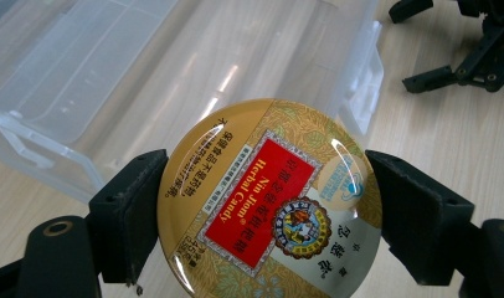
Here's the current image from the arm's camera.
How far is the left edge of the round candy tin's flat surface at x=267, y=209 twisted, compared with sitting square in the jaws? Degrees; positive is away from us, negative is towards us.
-1

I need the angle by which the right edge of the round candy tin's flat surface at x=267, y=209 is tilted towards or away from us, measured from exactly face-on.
7° away from us.

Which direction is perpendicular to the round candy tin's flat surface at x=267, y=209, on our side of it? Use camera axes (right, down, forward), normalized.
x=0.07, y=-0.15, z=-0.99

